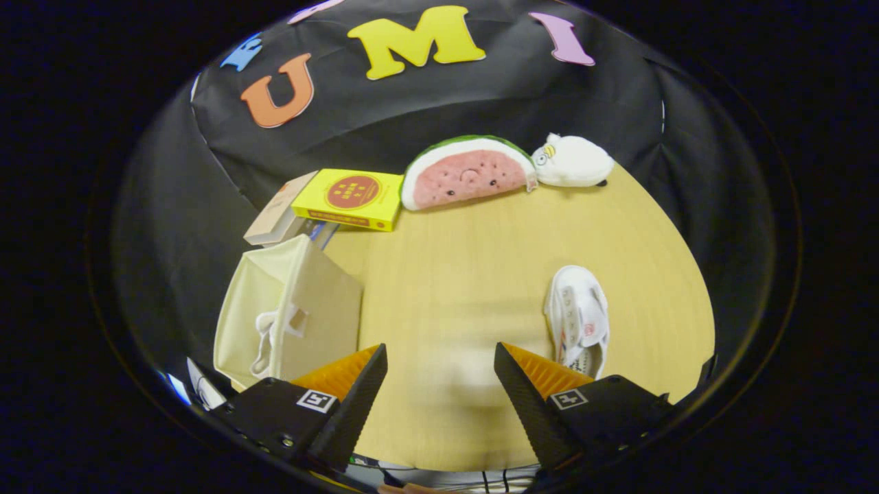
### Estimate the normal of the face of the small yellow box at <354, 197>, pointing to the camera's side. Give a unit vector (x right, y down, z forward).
[0.13, -0.55, -0.83]

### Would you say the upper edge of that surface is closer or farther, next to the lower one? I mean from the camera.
Farther

